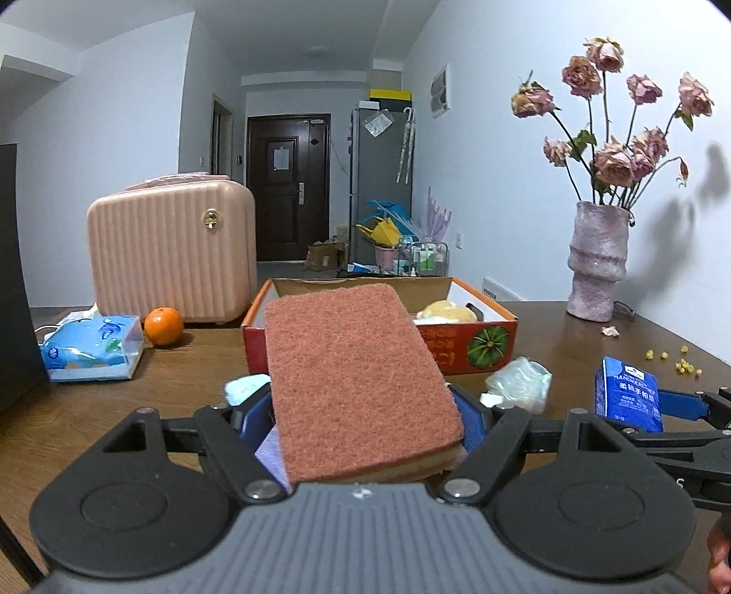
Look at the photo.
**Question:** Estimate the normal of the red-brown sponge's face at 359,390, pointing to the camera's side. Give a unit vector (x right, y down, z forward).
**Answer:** (0.02, -0.74, -0.67)

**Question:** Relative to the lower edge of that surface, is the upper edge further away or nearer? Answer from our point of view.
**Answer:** Further away

